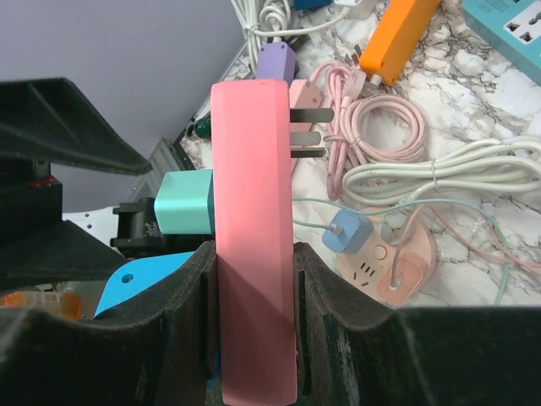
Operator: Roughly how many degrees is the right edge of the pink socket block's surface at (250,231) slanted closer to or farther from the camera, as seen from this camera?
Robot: 6 deg closer to the camera
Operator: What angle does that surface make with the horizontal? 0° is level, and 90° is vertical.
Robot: 39 deg
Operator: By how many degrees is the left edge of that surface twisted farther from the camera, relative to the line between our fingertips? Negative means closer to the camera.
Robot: 2
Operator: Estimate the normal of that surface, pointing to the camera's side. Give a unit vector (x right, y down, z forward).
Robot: (-0.04, 0.00, -1.00)
